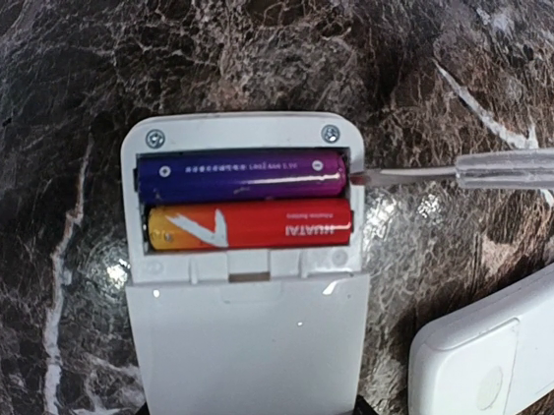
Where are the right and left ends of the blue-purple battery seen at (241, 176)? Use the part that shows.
(345, 173) and (137, 183)
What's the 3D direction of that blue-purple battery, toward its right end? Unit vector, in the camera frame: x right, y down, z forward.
x=0.99, y=-0.05, z=0.16
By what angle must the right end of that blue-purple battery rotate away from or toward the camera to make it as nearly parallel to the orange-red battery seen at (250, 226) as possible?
turn it toward the camera by 2°
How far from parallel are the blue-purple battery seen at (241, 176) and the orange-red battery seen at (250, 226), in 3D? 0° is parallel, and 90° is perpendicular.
2°
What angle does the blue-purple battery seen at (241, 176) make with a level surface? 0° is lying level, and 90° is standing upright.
2°
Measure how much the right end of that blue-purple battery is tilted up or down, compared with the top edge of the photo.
up by 3°
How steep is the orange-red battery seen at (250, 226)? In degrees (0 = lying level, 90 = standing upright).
0°
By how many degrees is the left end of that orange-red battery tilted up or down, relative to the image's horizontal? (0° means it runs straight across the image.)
down by 2°
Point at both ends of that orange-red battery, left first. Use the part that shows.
(148, 230) and (352, 222)
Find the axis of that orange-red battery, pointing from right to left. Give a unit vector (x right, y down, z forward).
x=-0.99, y=0.03, z=-0.14
